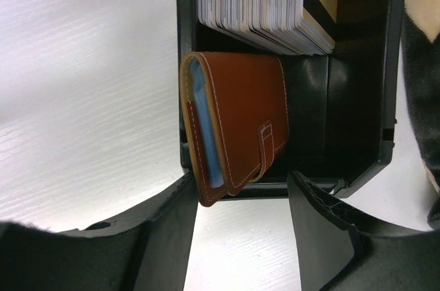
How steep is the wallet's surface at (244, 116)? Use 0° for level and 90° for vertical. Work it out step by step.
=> Normal (right, down, forward): [0.79, -0.06, -0.61]
Up: [-0.02, 0.16, -0.99]
Result: 55°
